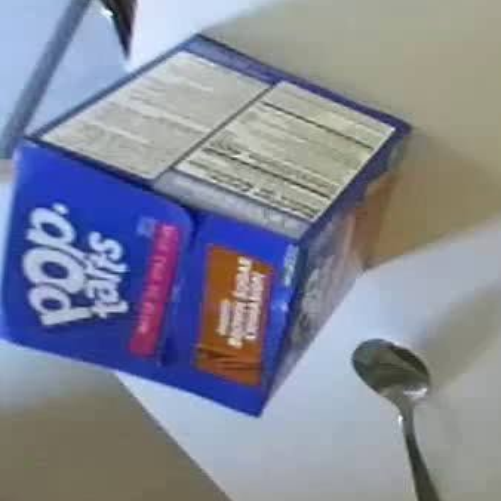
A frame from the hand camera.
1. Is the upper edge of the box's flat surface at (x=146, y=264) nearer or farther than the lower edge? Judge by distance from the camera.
nearer
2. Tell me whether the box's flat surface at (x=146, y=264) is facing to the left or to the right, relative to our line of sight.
left
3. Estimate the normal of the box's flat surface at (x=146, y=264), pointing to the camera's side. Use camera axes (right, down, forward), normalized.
[-0.34, 0.47, -0.81]
